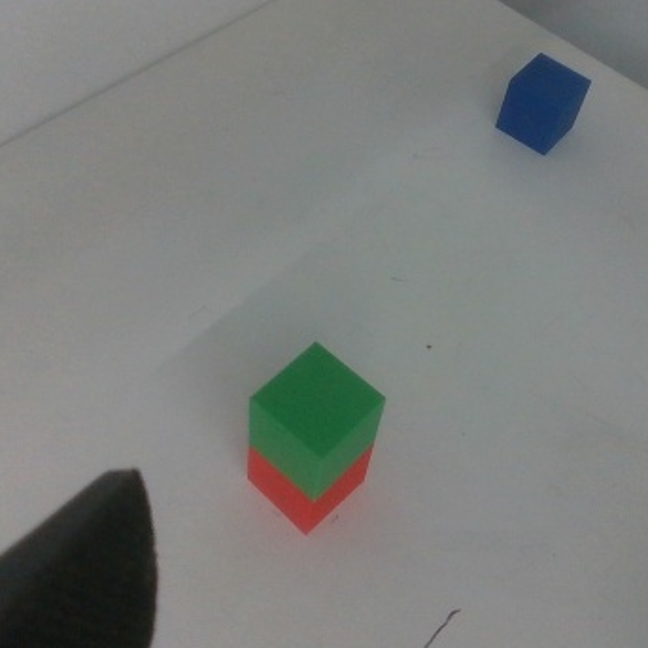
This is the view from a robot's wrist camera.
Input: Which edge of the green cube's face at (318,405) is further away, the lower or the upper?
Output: upper
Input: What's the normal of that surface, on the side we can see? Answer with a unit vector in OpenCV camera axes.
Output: (0.08, -0.50, -0.86)
